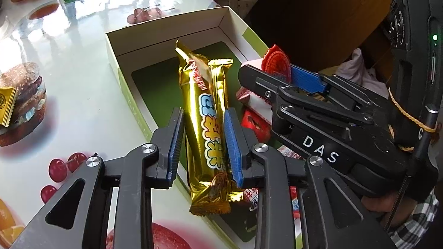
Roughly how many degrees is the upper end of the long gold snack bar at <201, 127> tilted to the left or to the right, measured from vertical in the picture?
7 deg to the left
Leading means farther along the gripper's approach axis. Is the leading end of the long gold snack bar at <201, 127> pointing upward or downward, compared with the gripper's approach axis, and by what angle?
38 deg upward
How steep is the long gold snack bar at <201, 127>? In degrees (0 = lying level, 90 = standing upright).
2 deg
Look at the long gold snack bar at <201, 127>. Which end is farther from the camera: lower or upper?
the upper end
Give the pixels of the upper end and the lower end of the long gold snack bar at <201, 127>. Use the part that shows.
<190, 39> and <213, 214>
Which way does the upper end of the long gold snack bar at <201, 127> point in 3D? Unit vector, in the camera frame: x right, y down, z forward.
[-0.17, -0.94, 0.31]
